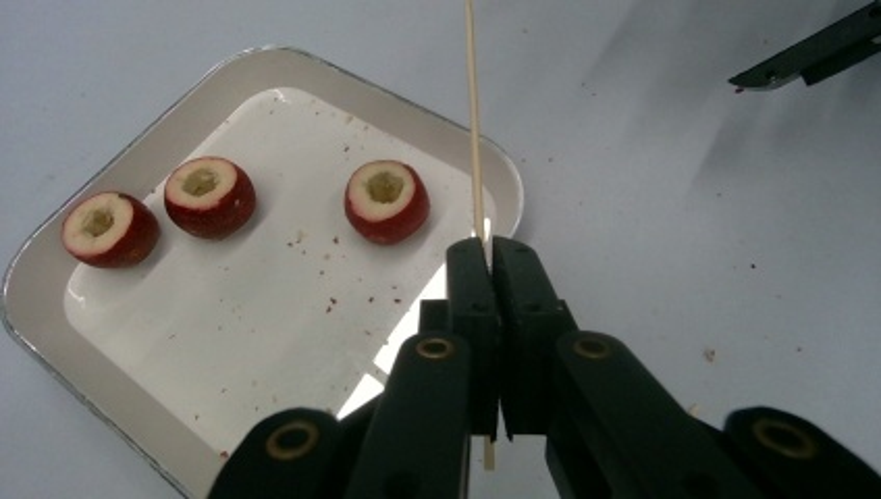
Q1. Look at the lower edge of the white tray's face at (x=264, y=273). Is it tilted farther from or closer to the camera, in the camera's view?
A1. Closer.

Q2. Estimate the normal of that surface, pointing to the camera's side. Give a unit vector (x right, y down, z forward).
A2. (-0.06, -0.41, -0.91)

